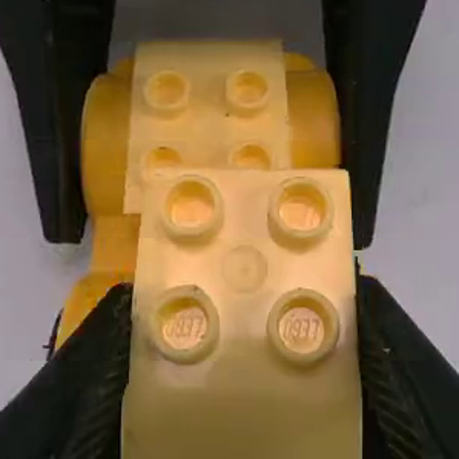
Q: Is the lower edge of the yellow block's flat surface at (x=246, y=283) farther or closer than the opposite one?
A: Closer
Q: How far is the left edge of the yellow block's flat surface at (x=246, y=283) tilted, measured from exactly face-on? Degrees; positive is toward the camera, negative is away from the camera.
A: -1
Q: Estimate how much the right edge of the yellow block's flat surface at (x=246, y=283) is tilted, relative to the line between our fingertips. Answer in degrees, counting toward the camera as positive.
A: 1
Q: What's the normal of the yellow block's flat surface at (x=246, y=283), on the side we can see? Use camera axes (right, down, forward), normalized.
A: [-0.04, -0.25, -0.97]
